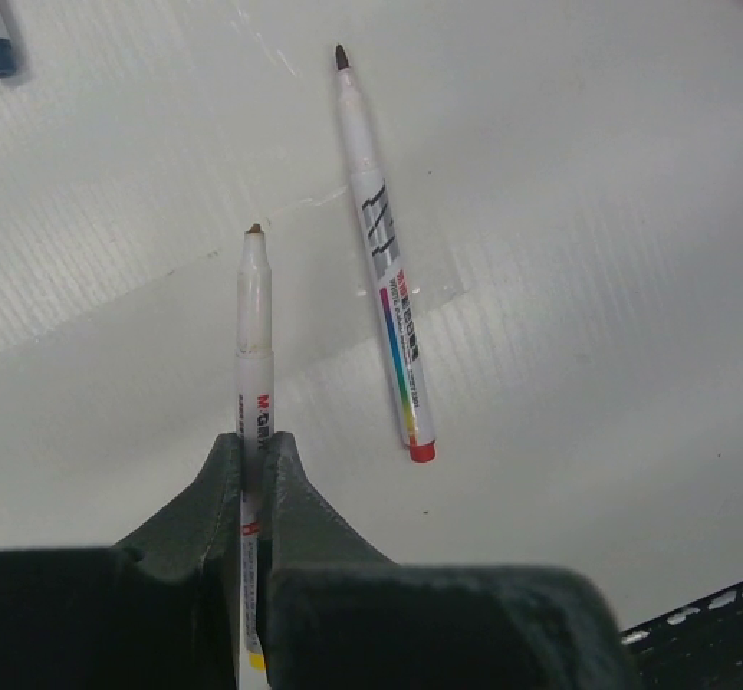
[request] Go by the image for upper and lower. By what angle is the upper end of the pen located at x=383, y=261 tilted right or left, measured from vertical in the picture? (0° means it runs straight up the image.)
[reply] left by 12°
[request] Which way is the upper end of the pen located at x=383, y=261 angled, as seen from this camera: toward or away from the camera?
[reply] toward
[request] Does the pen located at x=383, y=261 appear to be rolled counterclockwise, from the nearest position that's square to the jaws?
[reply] yes
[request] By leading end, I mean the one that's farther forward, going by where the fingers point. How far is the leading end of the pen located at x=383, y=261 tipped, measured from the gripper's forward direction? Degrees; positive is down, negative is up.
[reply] -57
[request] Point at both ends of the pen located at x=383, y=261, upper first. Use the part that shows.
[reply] x=338, y=45 and x=425, y=462
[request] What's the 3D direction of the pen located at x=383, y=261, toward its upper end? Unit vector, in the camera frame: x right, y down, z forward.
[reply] [-0.21, -0.94, -0.27]
